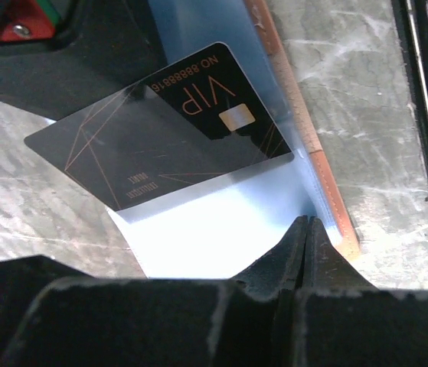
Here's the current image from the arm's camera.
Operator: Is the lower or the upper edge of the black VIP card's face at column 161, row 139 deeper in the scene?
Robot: Lower.
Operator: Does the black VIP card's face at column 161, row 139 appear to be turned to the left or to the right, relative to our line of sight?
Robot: Left.
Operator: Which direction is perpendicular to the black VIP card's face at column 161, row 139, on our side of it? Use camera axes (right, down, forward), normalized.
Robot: [-0.11, 0.66, -0.74]
